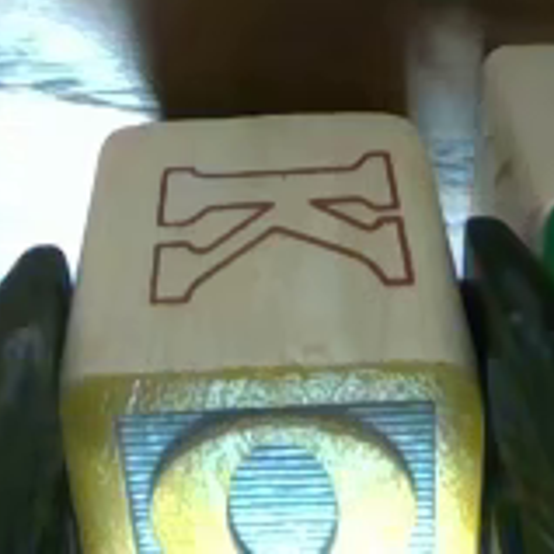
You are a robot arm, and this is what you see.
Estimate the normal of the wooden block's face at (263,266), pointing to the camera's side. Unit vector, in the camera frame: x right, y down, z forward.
(-0.06, -0.71, -0.70)
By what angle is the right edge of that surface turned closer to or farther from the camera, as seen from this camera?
5 deg closer
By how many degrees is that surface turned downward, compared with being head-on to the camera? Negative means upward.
-46
